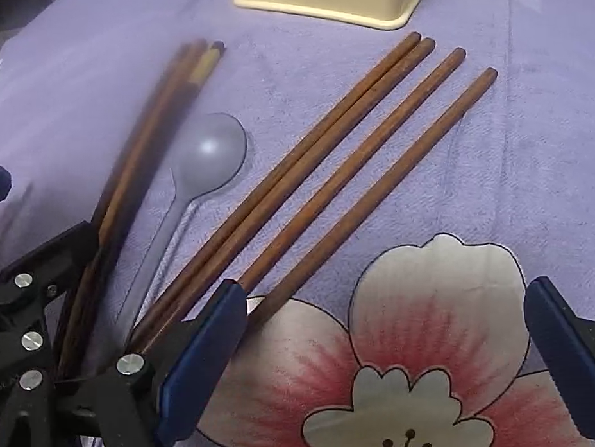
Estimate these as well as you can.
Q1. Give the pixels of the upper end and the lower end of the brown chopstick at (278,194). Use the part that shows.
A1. (431,39) and (137,356)

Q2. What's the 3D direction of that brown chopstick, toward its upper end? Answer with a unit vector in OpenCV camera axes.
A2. (0.63, -0.72, 0.30)

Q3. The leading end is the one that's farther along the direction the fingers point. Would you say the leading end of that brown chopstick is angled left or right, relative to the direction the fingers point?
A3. Right.

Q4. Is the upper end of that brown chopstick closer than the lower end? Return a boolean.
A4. False

